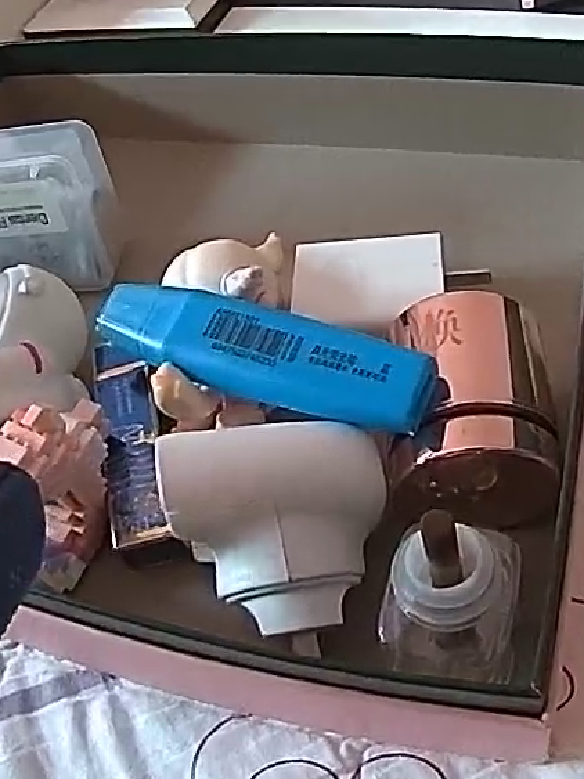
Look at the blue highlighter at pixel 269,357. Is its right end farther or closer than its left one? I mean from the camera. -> Closer
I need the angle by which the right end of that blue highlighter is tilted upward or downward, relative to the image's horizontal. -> 16 degrees down
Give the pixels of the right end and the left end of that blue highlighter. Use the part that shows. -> 440,403 and 98,307
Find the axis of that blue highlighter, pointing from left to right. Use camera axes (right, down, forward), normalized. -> x=0.86, y=0.25, z=-0.44
